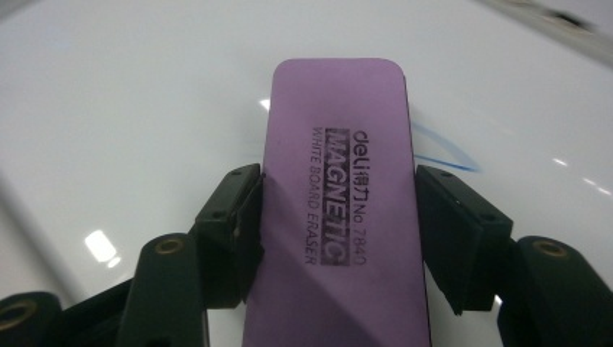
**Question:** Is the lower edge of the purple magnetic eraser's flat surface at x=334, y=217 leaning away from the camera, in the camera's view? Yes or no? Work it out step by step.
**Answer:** Normal (right, down, forward): x=-0.04, y=-0.36, z=-0.93
Result: No

